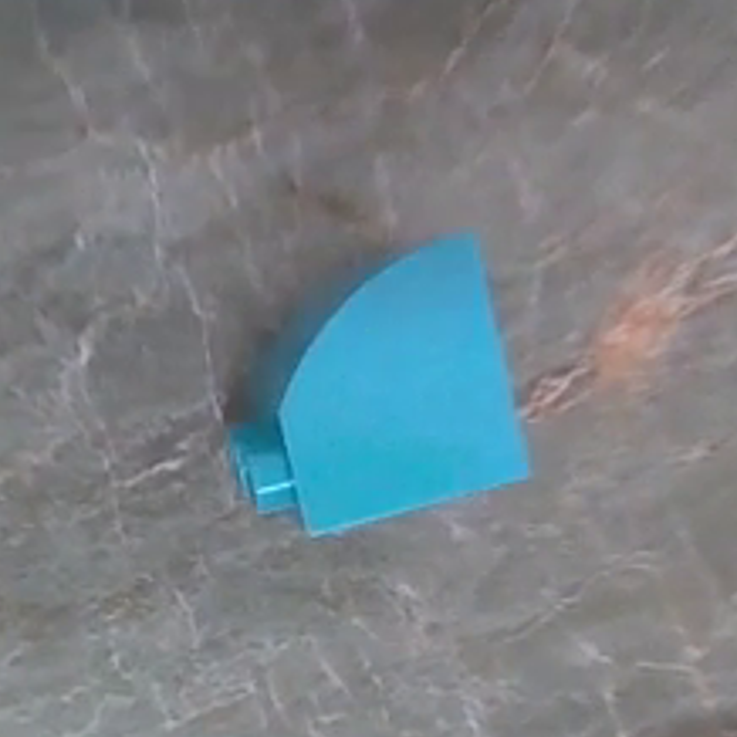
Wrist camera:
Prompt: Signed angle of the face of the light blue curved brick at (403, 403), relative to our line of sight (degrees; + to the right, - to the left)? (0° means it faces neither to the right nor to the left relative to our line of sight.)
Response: 13

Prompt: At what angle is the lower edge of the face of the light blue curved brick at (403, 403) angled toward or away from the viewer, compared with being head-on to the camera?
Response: away from the viewer by 4 degrees

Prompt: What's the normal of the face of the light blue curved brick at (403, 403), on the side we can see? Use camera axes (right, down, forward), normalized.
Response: x=0.19, y=0.04, z=-0.98

